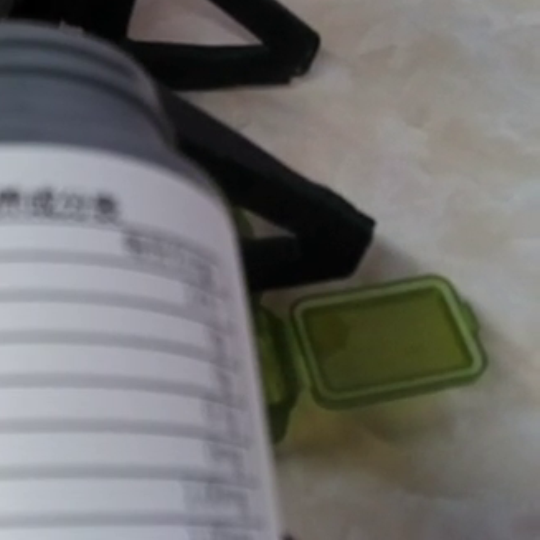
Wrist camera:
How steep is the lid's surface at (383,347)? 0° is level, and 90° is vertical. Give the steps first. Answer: Normal (right, down, forward): (0.02, -0.60, -0.80)
Up: (0.02, -0.60, -0.80)
Result: 1 degree
